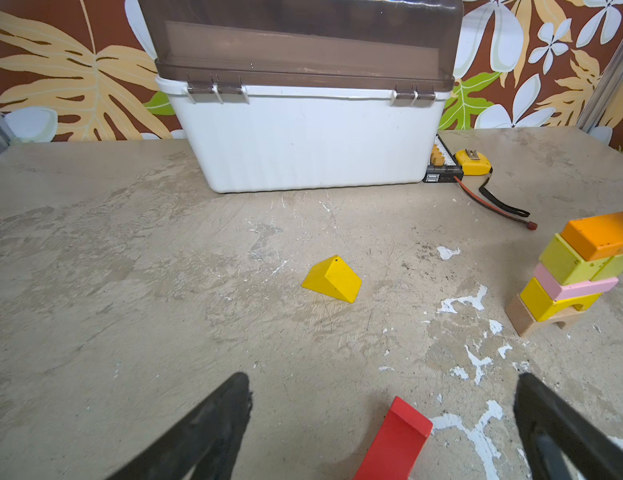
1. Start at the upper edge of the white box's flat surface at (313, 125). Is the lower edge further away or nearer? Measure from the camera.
further away
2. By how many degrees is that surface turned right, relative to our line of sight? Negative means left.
3
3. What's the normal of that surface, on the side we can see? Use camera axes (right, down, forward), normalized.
x=0.06, y=0.75, z=-0.66
